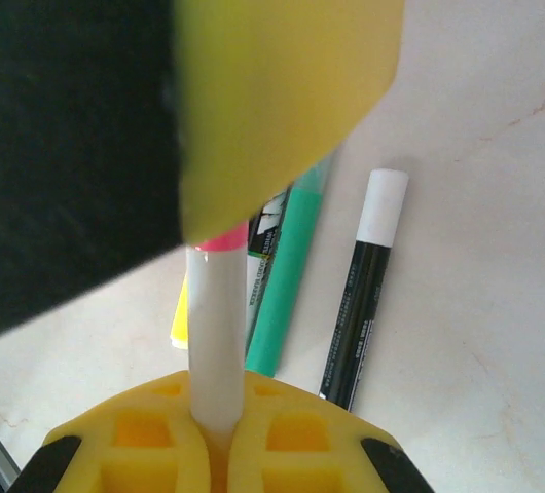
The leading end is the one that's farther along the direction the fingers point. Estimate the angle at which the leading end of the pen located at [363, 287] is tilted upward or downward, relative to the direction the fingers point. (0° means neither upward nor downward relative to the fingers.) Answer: Up by 67°
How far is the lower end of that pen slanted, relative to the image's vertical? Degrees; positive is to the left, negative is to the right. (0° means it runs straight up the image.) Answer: 13
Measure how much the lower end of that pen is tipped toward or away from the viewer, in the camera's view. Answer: Away by 5°
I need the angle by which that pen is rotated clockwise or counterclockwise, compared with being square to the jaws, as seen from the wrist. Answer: CW by 13°
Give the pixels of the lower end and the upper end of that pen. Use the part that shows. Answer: [334, 405] and [391, 169]
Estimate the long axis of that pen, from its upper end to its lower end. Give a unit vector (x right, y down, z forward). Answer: [-0.22, 0.98, 0.03]
